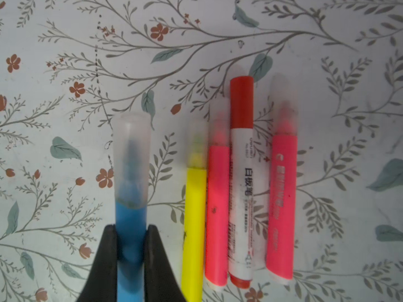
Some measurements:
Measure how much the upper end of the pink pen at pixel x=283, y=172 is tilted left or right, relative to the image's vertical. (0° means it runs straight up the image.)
right by 2 degrees
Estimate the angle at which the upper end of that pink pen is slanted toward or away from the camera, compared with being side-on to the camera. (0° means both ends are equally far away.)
away from the camera by 2 degrees
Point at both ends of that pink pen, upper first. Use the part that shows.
x=286, y=73 and x=280, y=283
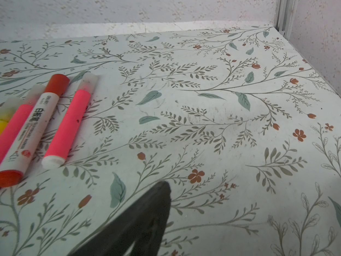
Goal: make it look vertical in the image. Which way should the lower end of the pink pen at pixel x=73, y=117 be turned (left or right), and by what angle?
turn it right by 24 degrees
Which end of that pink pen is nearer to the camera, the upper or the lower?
the lower end
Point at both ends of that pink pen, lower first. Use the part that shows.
x=50, y=169 and x=92, y=73
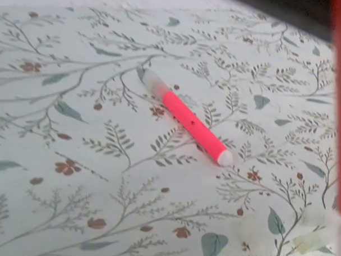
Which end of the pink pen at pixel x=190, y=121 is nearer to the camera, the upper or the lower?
the lower end
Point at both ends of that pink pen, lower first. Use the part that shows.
x=230, y=165 and x=143, y=71
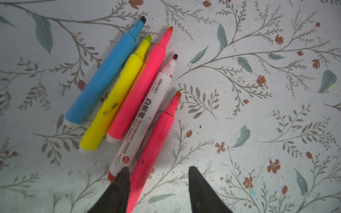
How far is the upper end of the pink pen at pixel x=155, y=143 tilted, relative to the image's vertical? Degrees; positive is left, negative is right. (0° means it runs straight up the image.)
-25
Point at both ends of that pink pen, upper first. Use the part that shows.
x=179, y=91 and x=123, y=210
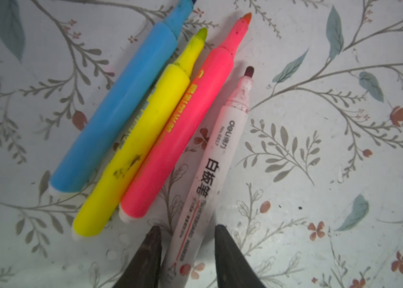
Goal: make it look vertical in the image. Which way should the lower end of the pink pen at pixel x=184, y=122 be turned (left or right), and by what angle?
turn it right by 31 degrees
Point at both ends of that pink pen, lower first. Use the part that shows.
x=124, y=221 and x=249, y=12
